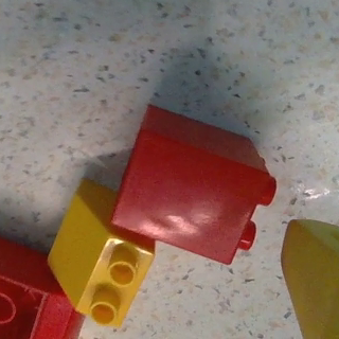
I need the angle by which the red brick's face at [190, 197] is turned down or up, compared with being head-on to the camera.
down by 23 deg

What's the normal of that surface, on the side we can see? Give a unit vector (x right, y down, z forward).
x=0.00, y=0.33, z=-0.94

